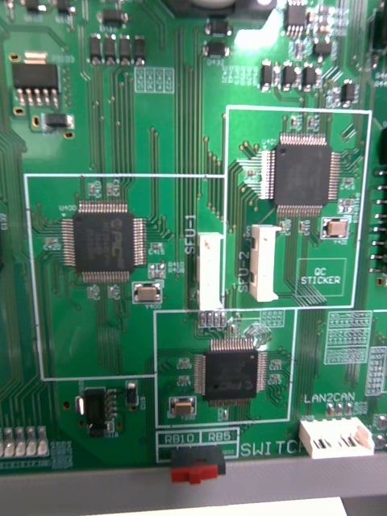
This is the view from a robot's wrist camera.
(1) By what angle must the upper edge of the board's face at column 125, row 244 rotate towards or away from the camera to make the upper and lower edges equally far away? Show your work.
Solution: Normal (right, down, forward): (0.10, 0.17, -0.98)
Result: turn it 7° away from the camera
